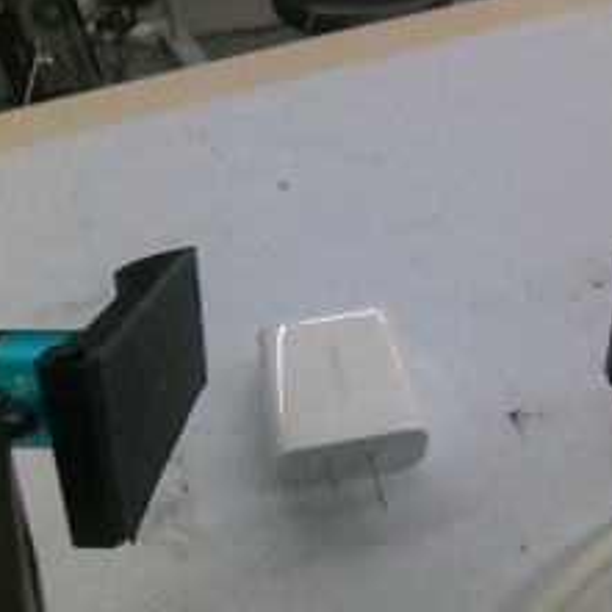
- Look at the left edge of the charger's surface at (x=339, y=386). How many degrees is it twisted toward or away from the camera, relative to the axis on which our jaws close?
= 0°
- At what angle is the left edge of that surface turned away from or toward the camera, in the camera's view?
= away from the camera by 2°
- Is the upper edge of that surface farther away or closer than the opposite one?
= farther away
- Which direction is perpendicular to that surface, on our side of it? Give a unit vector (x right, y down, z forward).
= (-0.07, -0.66, -0.75)
